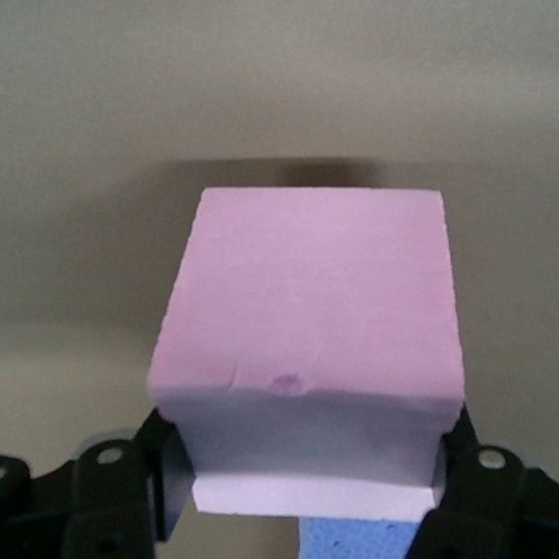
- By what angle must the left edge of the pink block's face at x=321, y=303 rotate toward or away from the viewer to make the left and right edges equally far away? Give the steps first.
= Normal (right, down, forward): x=-0.08, y=-0.58, z=-0.81
Result: Turn it 2° toward the viewer.
